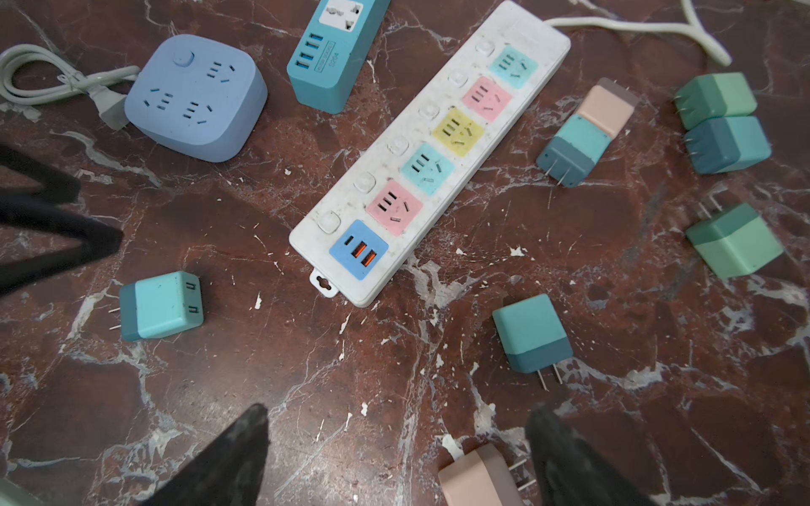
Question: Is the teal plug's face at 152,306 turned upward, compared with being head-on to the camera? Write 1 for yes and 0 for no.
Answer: 1

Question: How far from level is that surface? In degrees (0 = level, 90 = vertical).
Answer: 2 degrees

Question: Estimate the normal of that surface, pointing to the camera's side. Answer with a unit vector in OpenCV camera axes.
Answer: x=0.07, y=-0.25, z=-0.97

